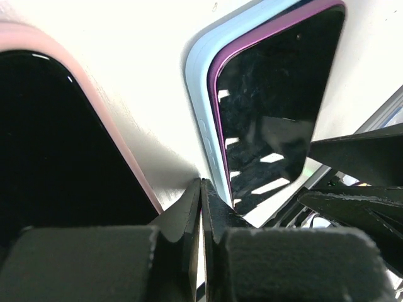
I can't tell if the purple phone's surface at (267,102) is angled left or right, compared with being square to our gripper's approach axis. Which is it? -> right
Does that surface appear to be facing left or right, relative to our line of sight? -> right
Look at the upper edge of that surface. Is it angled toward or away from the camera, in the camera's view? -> toward the camera
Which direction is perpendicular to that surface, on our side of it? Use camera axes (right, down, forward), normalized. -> [0.54, 0.59, -0.60]
